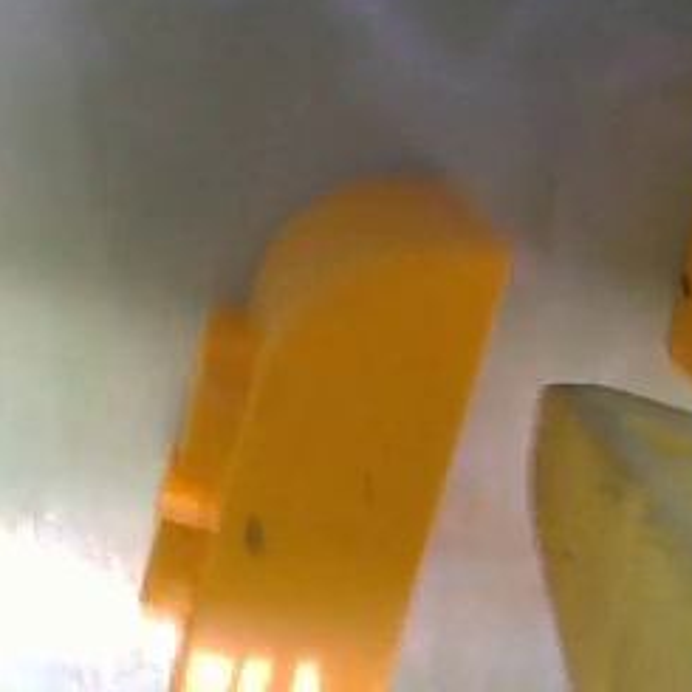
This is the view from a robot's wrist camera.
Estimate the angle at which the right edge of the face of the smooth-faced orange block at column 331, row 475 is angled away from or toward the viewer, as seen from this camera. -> Away by 6°
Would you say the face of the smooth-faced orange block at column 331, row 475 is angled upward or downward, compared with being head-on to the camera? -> Down
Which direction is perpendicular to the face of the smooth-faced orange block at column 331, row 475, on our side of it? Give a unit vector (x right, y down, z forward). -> x=0.11, y=0.40, z=-0.91
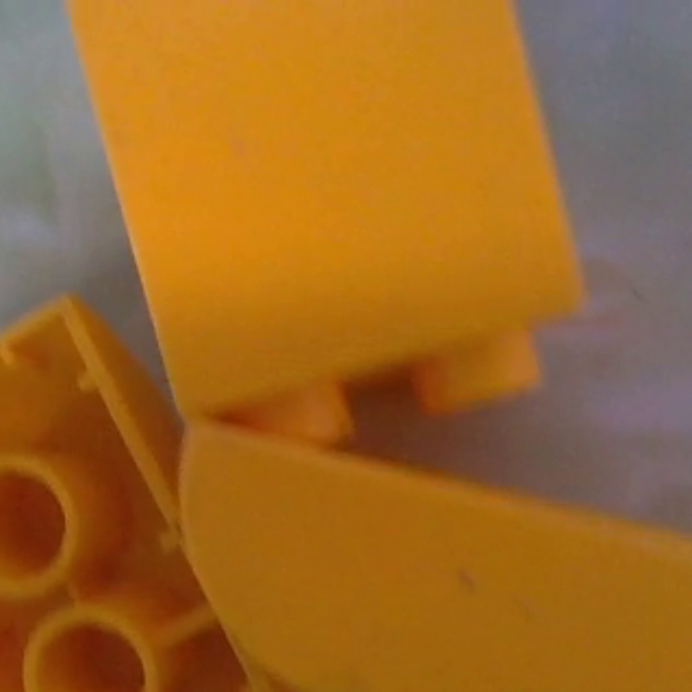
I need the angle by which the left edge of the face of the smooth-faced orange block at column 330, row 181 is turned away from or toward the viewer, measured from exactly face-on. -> Away by 3°
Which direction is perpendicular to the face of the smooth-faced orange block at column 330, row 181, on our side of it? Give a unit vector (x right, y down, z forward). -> x=-0.04, y=-0.09, z=-1.00
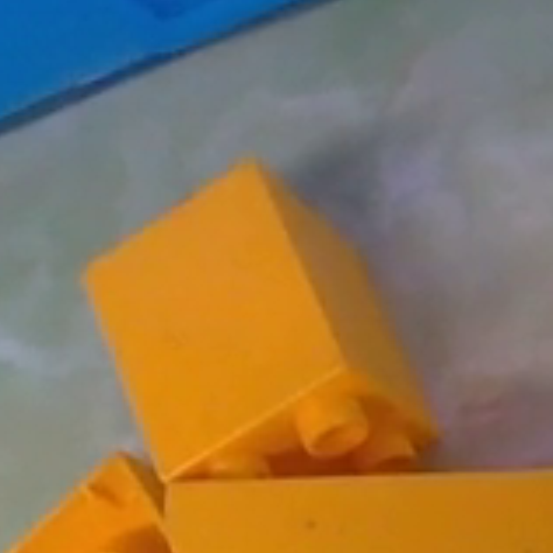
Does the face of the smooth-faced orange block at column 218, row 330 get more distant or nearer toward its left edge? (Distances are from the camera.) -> More distant
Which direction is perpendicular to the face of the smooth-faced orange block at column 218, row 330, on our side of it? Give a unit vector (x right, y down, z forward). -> x=-0.50, y=-0.38, z=-0.78
